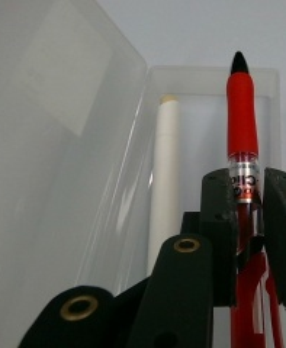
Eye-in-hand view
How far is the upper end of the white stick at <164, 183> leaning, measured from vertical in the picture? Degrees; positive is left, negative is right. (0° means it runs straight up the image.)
-3
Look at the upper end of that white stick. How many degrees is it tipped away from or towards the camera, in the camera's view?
30° away from the camera.
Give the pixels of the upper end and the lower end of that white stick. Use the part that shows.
<169, 95> and <159, 273>
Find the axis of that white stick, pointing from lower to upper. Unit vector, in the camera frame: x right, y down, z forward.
(0.08, -0.87, 0.49)
